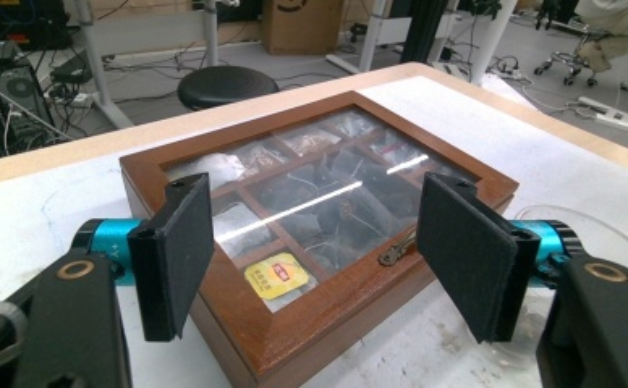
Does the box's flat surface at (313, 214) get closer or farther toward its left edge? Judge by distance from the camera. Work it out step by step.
Normal (right, down, forward): (0.16, -0.76, -0.63)
Result: Closer.
